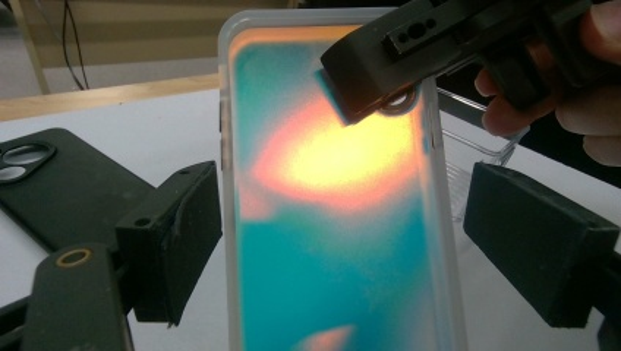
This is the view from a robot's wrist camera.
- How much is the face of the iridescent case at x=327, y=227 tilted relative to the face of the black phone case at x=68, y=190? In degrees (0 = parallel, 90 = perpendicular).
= 41 degrees
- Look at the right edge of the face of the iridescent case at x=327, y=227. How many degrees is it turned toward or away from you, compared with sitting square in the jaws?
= away by 2 degrees
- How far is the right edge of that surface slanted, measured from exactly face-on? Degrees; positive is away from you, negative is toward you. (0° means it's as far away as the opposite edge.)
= 5
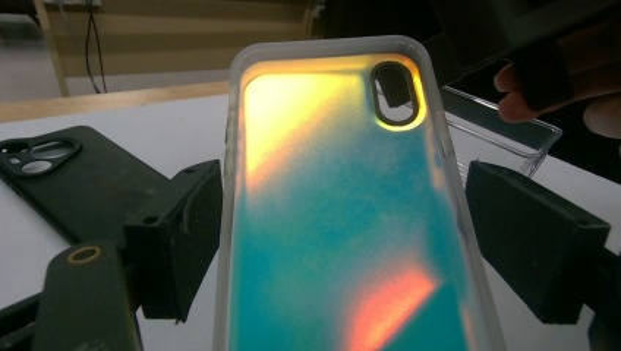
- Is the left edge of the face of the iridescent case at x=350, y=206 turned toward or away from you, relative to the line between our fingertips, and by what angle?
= away by 3 degrees
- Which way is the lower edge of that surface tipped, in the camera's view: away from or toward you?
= toward
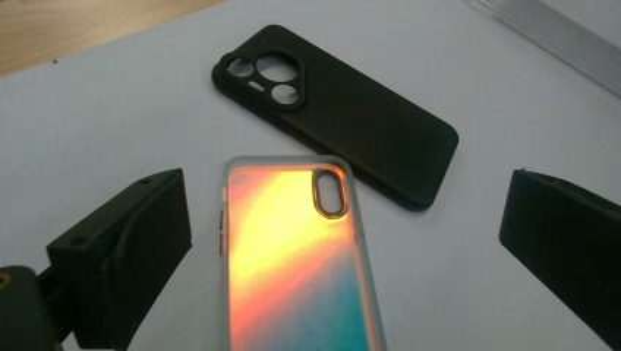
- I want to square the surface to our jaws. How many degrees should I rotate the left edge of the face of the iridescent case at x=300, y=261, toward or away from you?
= turn it away from me by 11 degrees
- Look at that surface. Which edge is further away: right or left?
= right
